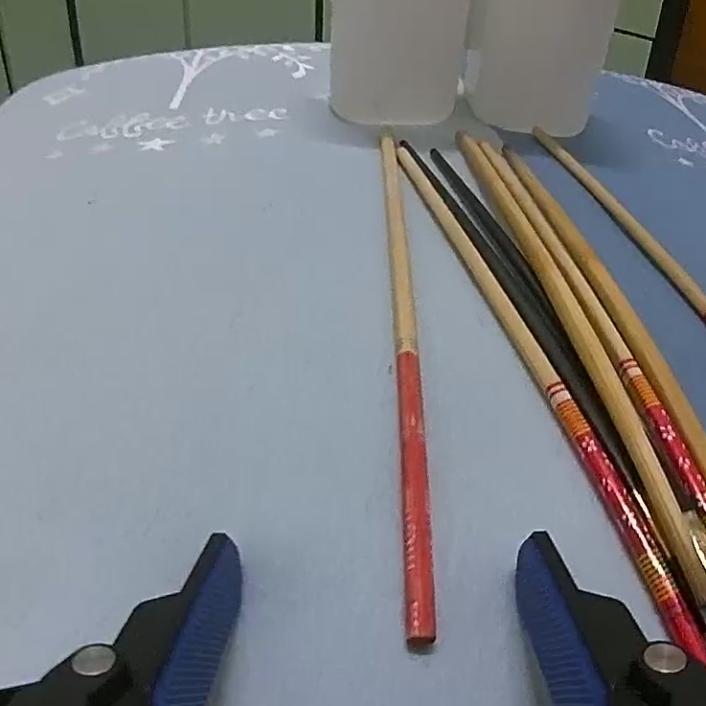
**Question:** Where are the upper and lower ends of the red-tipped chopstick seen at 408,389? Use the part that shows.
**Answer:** 388,133 and 425,645

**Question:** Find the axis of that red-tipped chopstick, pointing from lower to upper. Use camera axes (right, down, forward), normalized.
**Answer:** x=0.01, y=-0.70, z=0.71

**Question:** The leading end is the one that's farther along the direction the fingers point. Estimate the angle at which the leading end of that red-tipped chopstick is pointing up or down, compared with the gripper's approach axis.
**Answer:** 33 degrees up

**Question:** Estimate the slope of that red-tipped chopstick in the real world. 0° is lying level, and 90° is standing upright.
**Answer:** 1 degree

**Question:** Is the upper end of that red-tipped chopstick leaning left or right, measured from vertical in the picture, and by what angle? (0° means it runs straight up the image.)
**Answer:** 4 degrees left

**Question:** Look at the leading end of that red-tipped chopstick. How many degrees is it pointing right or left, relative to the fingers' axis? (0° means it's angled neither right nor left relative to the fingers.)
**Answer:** 1 degree left

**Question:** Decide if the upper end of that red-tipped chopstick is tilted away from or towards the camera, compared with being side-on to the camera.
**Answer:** away

